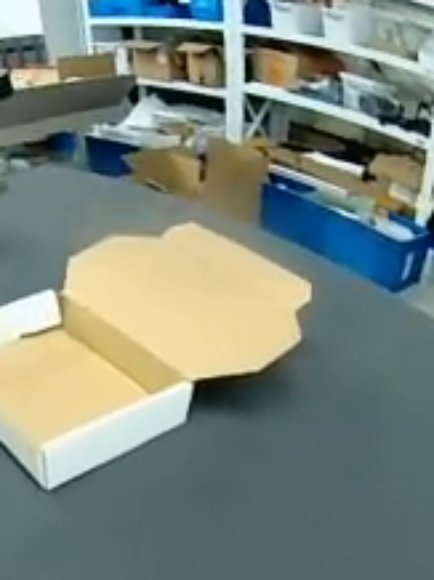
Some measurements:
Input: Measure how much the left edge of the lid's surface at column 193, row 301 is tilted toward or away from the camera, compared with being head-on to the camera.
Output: Away by 4°.
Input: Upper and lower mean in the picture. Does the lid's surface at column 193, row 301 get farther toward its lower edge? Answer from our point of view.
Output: No.
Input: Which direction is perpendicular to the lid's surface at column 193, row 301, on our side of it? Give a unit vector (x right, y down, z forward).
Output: x=-0.01, y=-0.82, z=-0.57
